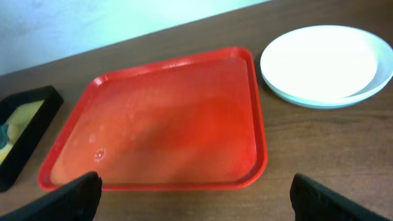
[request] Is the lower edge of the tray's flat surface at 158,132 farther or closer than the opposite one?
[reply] closer
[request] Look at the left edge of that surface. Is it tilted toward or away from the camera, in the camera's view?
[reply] away from the camera
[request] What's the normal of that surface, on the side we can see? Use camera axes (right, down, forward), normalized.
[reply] (-0.28, -0.61, -0.74)
